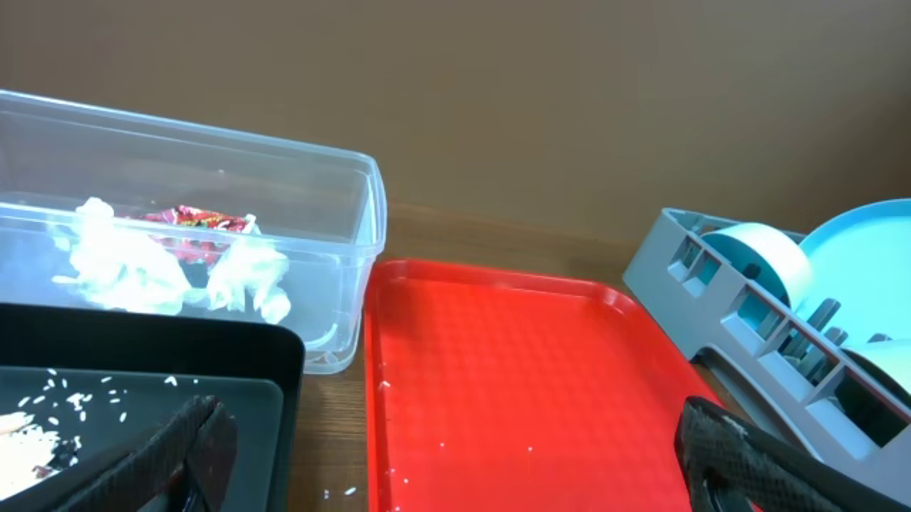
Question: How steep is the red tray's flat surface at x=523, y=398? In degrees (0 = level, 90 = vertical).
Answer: 0°

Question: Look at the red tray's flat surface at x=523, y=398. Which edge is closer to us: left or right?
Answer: The left edge

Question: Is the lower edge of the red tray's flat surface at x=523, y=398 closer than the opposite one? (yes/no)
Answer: Yes

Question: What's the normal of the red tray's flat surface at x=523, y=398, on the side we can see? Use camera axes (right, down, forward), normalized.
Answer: (0.24, -0.85, -0.47)

